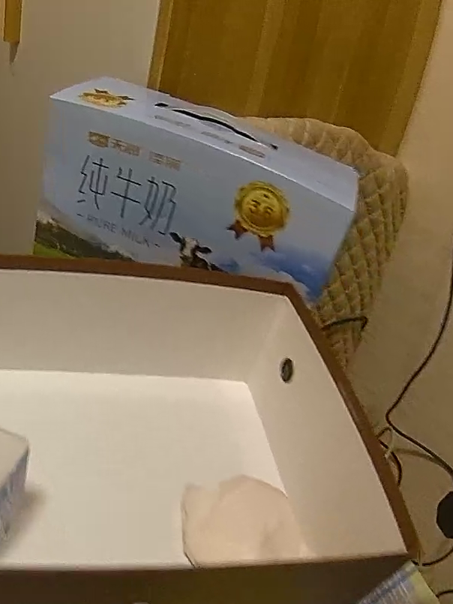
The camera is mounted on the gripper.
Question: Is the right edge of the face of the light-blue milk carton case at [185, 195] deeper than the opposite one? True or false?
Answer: False

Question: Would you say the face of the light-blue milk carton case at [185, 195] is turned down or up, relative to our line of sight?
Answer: Down

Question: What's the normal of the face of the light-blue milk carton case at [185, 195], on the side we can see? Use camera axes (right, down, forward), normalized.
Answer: [-0.25, 0.44, -0.86]

